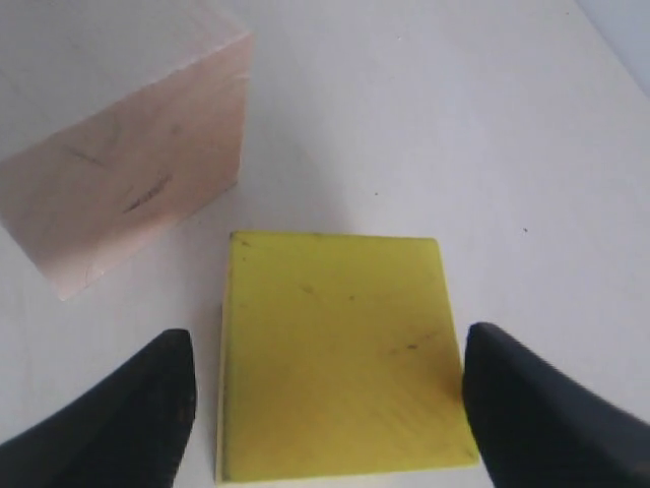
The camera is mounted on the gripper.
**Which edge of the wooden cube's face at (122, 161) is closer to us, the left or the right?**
left

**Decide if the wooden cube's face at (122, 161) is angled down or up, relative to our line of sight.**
down

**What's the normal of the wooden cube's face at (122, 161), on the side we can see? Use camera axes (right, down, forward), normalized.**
x=0.68, y=0.72, z=-0.17

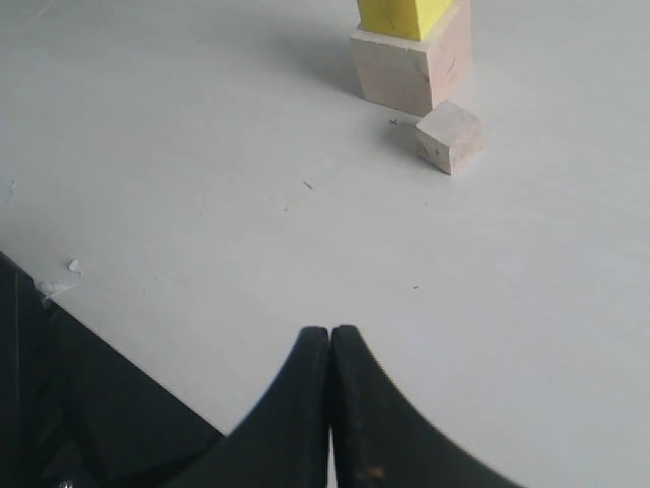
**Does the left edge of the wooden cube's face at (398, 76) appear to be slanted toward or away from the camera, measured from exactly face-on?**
away

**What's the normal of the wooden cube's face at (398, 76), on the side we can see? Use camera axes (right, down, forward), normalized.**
x=-0.56, y=0.77, z=-0.30

